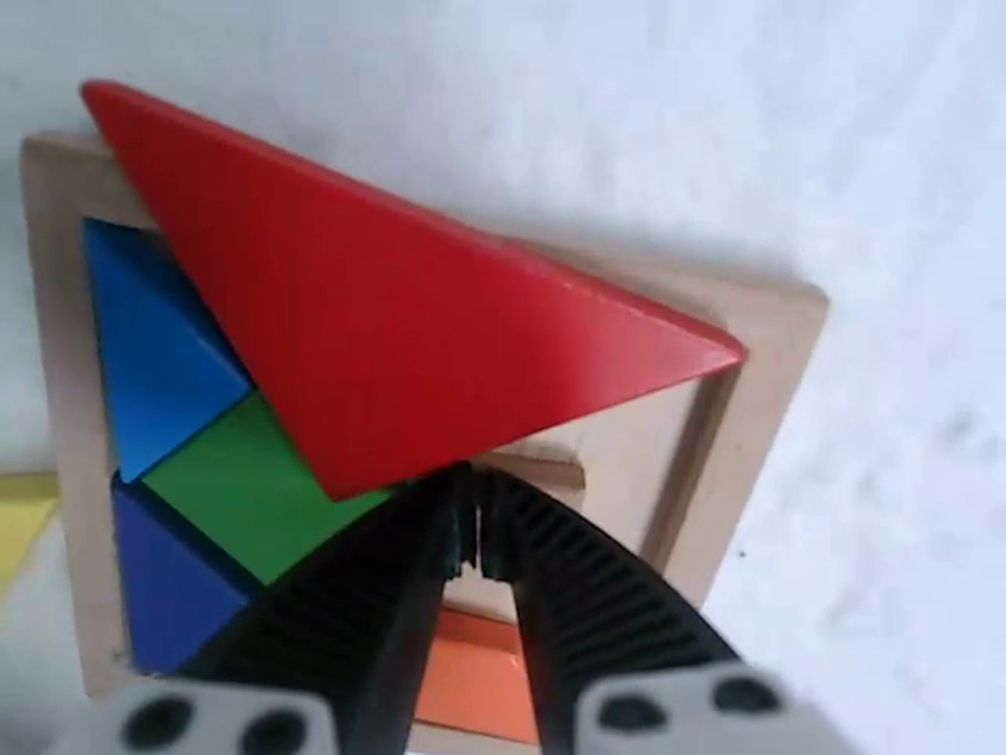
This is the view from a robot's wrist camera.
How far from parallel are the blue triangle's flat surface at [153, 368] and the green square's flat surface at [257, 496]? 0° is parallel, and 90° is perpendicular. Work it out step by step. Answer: Normal (right, down, forward): (-0.10, 0.43, -0.90)
Other normal: (-0.07, 0.46, -0.88)
Result: 2 deg
